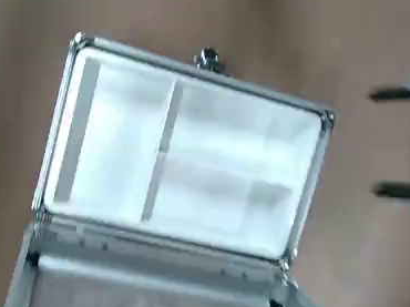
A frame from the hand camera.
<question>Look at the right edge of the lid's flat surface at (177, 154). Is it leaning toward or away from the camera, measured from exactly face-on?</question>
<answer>Away</answer>
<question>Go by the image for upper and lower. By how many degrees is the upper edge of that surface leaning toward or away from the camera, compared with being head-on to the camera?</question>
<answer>Toward by 5°</answer>
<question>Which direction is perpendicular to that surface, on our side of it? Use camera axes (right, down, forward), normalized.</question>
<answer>[0.29, 0.08, -0.96]</answer>
